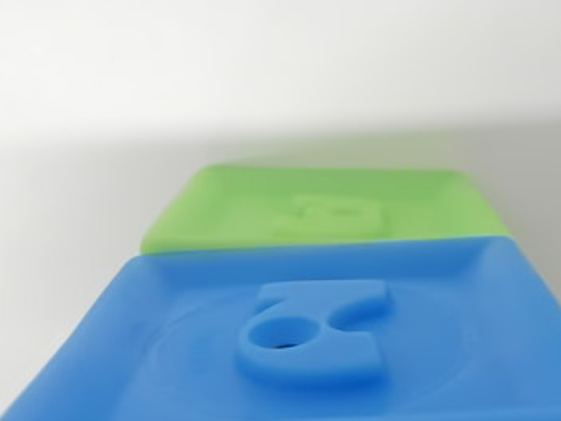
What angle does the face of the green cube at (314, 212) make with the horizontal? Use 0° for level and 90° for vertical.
88°
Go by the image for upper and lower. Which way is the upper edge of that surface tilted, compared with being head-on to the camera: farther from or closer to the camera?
farther
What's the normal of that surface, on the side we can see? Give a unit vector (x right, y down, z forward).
(0.01, -0.96, -0.26)
